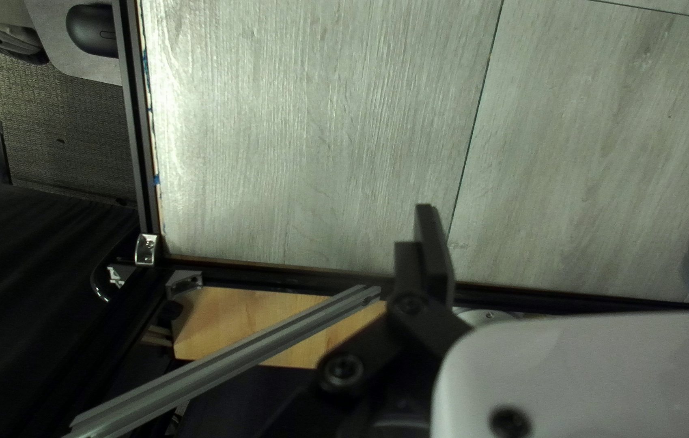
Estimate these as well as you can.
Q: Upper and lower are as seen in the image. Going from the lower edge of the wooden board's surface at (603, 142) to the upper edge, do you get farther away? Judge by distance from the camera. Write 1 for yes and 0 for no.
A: 0
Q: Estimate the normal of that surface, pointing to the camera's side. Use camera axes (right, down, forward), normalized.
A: [-0.05, 0.46, -0.89]
